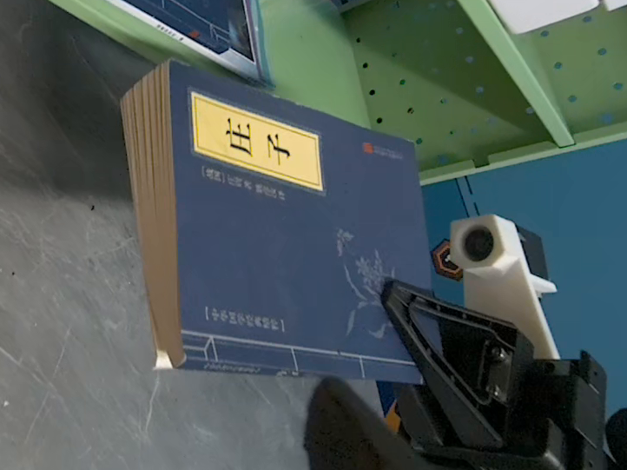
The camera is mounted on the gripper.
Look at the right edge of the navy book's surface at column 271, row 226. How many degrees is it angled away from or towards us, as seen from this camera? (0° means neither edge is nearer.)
48° away.
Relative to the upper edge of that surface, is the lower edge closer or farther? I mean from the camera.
Closer.
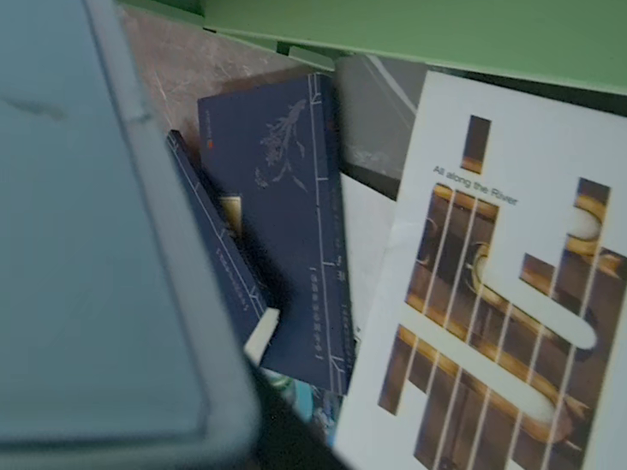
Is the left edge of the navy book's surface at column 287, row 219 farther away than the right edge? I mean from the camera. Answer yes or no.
Yes.
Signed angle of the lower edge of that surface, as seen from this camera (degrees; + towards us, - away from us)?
6
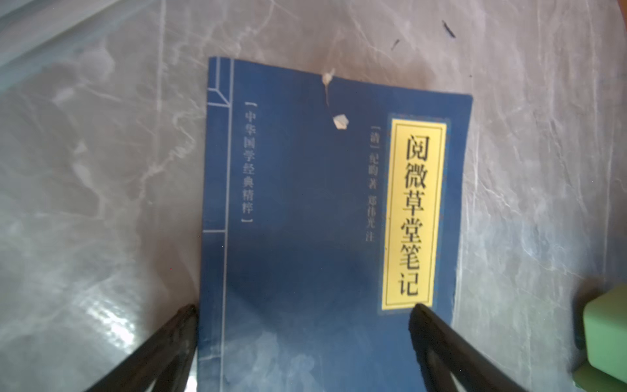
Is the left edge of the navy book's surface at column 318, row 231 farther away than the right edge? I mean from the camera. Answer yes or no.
No.
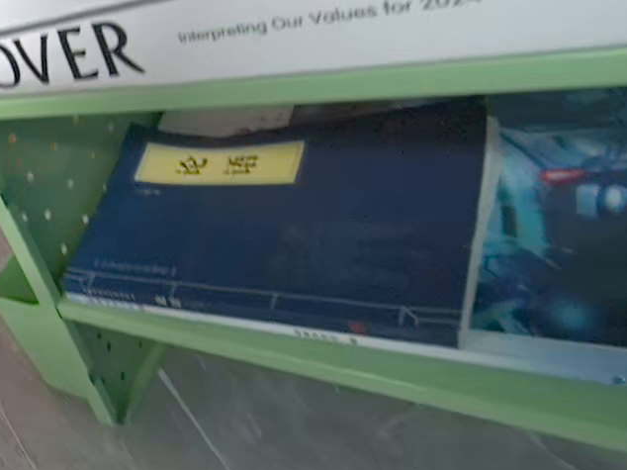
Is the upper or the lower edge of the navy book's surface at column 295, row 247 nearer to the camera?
Lower.
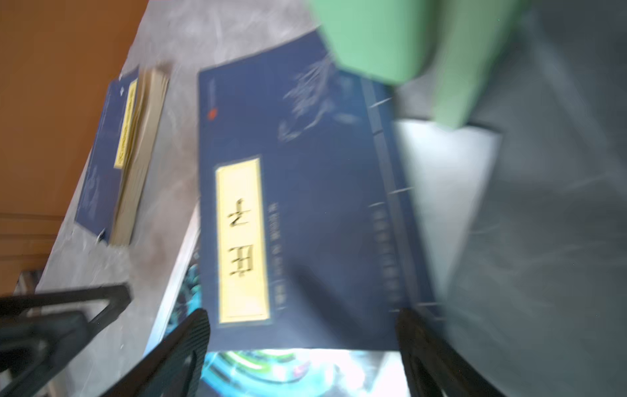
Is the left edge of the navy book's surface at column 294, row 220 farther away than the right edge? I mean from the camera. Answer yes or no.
Yes.
